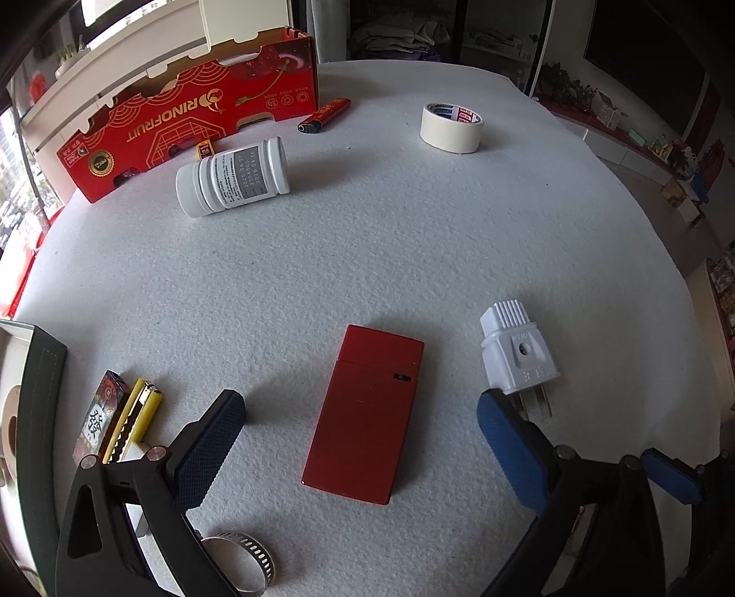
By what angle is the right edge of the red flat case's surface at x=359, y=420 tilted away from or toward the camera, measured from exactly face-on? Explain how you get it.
Normal (right, down, forward): x=0.02, y=-0.48, z=-0.87
Result: 0°
